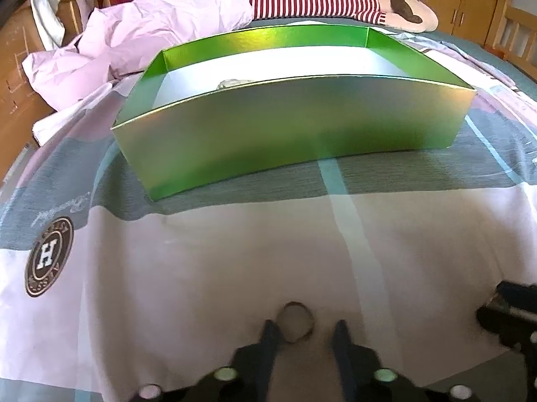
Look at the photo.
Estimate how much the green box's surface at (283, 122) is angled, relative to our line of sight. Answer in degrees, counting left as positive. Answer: -16
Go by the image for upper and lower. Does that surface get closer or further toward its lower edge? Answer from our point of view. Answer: further
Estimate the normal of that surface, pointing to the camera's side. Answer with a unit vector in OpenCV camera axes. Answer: (0.21, 0.73, -0.65)
